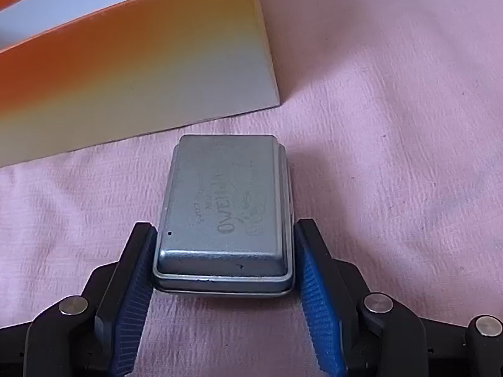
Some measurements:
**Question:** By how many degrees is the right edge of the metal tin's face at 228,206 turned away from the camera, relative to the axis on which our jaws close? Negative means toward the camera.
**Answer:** -6

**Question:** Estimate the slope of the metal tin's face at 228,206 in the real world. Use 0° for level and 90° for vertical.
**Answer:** 11°

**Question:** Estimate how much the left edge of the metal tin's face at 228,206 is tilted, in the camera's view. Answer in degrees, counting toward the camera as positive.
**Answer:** -6

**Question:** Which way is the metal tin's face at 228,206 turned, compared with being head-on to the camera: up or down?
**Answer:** Up

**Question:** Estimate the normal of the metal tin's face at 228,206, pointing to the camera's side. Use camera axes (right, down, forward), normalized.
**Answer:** [-0.04, -0.57, -0.82]

